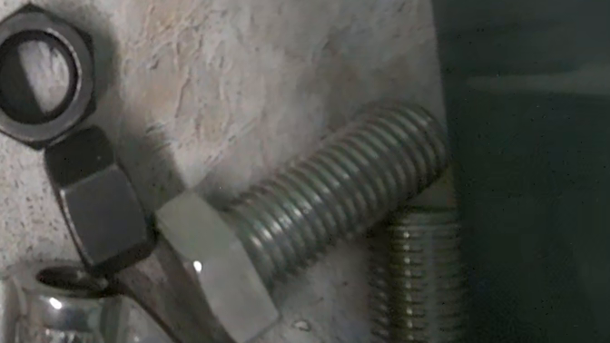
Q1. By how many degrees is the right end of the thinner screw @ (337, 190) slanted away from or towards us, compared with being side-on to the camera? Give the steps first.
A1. Ends: right (439, 122); left (244, 252)
Axis, left to right (right, down, forward): (0.75, -0.51, 0.41)
Result: 26 degrees away.

